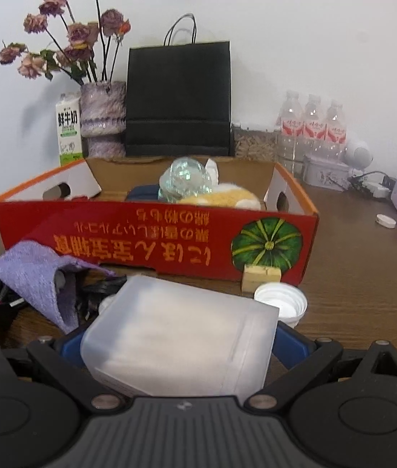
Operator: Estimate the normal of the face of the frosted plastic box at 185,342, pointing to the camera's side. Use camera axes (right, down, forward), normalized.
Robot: (0.01, -0.83, -0.55)
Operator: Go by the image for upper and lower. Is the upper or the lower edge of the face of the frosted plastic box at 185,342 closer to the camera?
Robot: lower
